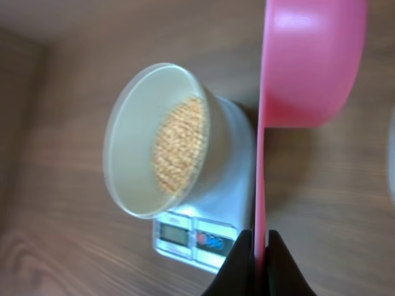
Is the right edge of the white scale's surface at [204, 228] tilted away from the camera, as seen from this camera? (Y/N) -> N
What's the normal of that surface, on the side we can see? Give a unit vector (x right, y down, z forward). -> x=-0.71, y=-0.06, z=-0.70
